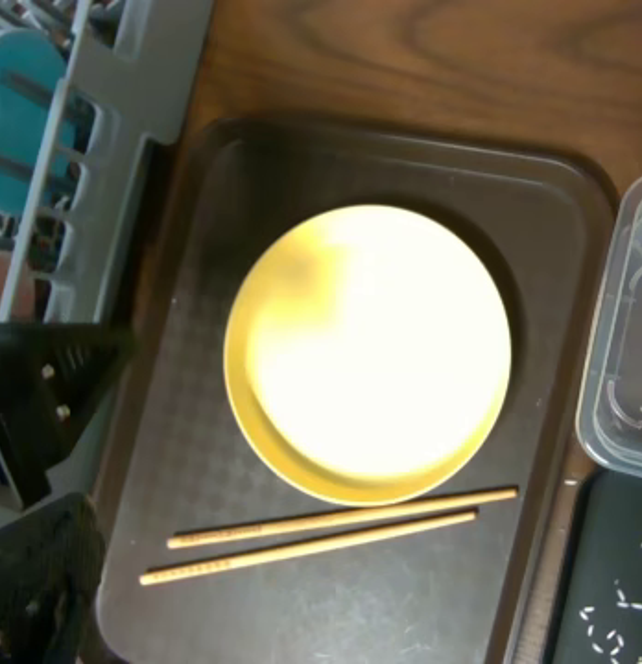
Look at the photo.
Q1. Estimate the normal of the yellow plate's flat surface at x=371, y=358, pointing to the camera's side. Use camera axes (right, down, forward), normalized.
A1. (-0.38, -0.08, -0.92)

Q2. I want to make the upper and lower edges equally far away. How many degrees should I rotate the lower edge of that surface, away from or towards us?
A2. turn it away from us by 2°

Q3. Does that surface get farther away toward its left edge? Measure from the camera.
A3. yes

